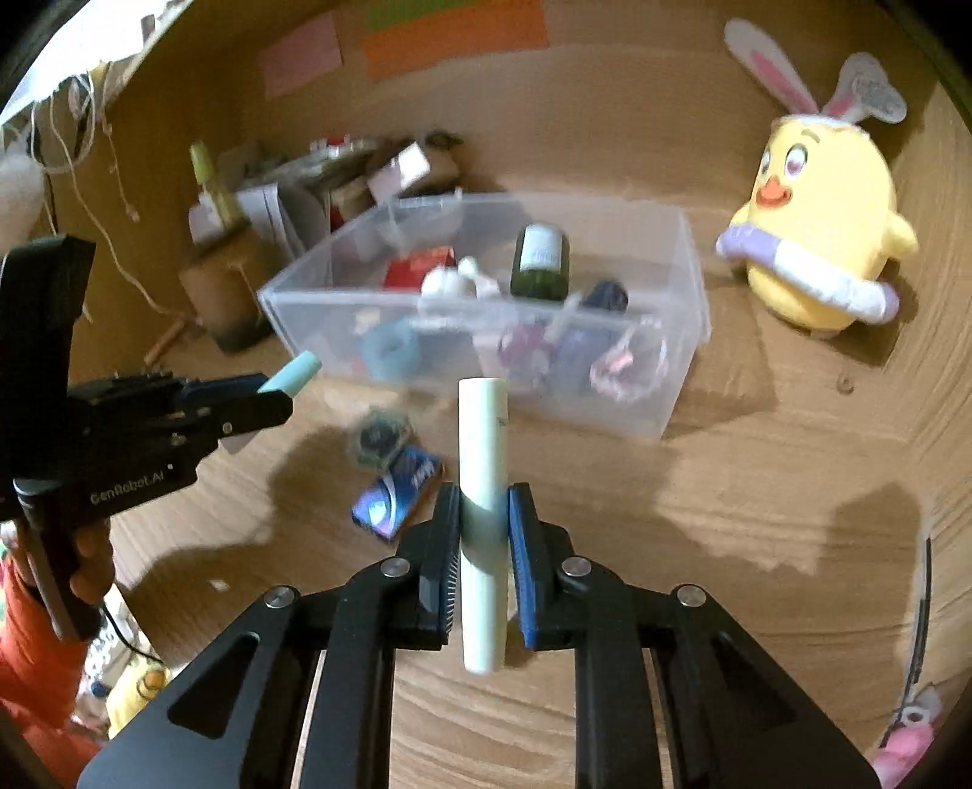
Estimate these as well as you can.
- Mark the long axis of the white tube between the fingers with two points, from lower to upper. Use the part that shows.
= (482, 674) and (485, 377)
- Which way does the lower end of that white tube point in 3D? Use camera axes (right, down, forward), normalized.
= (0.00, 1.00, -0.02)
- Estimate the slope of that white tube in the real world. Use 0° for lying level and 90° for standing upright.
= 43°.
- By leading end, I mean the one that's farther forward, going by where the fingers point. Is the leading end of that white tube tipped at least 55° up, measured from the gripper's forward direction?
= Yes.
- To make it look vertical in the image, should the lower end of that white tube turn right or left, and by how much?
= 0°.
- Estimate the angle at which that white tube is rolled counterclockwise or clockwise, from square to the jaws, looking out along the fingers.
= 0°.
